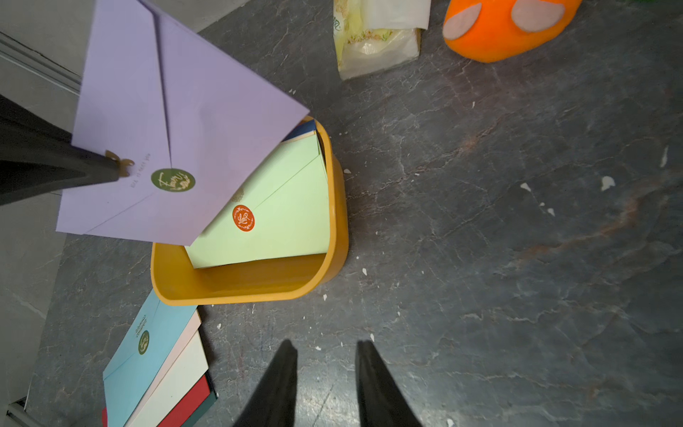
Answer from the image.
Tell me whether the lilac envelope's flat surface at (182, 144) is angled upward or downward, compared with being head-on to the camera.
Downward.
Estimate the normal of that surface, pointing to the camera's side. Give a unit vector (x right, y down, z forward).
x=0.31, y=0.83, z=-0.46
